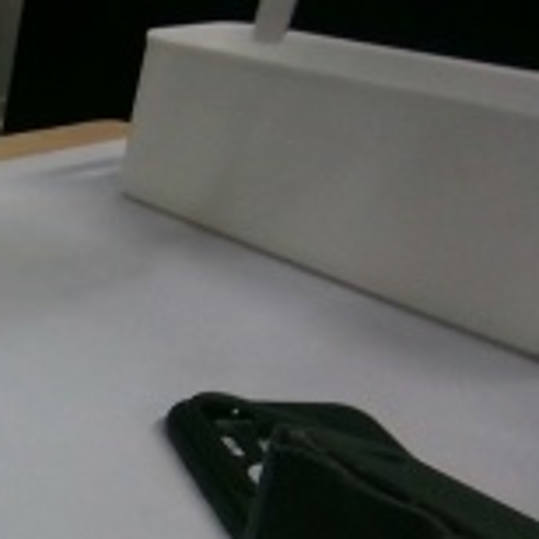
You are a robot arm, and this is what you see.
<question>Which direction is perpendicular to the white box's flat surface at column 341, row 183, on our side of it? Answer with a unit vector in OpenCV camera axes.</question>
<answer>[-0.51, 0.22, -0.83]</answer>
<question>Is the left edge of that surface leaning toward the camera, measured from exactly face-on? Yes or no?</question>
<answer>No.</answer>
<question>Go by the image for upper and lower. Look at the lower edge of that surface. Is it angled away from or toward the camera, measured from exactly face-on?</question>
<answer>Away.</answer>
